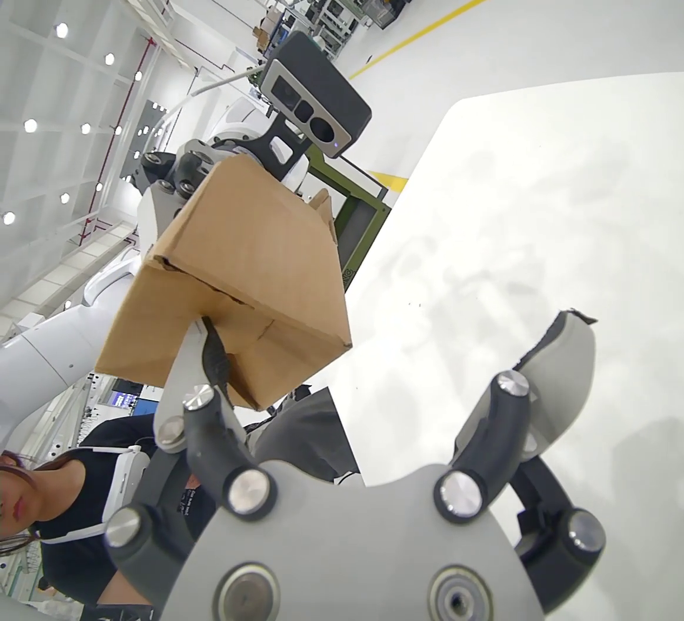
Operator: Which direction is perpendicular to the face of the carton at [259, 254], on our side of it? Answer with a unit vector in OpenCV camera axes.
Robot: x=0.70, y=-0.52, z=-0.49
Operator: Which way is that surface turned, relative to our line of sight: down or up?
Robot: up
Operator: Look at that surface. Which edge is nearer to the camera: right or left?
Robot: left
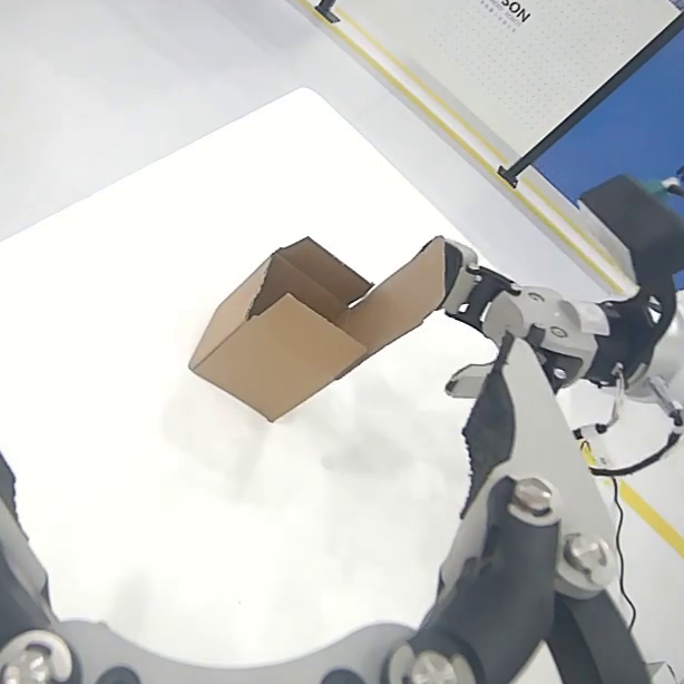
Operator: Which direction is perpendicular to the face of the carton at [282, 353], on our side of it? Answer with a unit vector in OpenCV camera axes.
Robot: x=-0.09, y=0.67, z=-0.74
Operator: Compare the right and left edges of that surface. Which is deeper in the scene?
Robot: left
